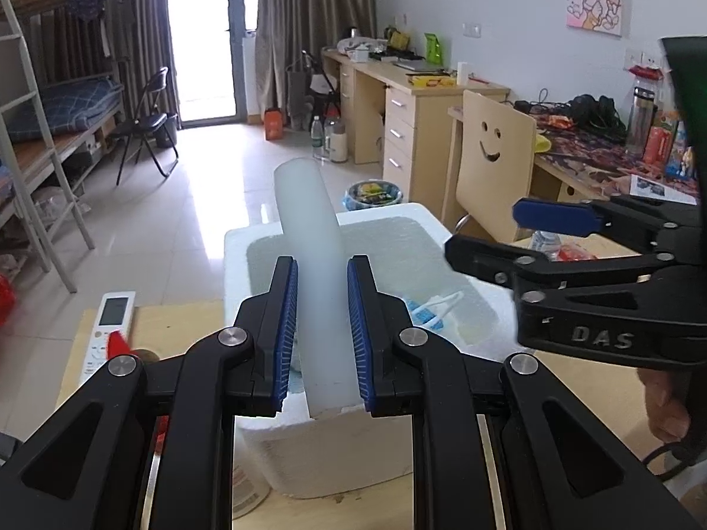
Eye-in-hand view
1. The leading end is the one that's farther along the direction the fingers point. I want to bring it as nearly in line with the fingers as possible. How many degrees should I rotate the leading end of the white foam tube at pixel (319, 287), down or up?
Turn it 31 degrees down.
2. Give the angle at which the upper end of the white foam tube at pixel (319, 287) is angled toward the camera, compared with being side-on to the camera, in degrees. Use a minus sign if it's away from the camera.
-30
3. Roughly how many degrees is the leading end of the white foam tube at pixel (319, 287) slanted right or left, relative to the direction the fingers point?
8 degrees left.
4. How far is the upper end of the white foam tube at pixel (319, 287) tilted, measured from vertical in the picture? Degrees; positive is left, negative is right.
8
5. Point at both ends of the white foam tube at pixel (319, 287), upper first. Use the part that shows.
(301, 157) and (338, 416)
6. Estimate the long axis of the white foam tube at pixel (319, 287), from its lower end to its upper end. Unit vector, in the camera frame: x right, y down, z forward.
[-0.18, -0.86, 0.47]
